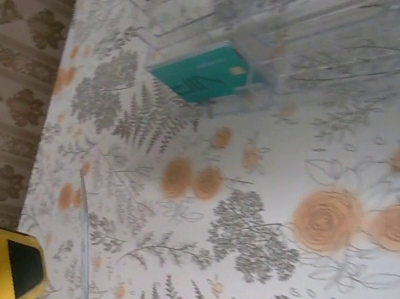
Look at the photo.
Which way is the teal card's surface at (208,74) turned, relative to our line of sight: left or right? left
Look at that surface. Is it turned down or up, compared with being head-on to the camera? down
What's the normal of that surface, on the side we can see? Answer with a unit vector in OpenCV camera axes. (-0.33, 0.87, -0.37)
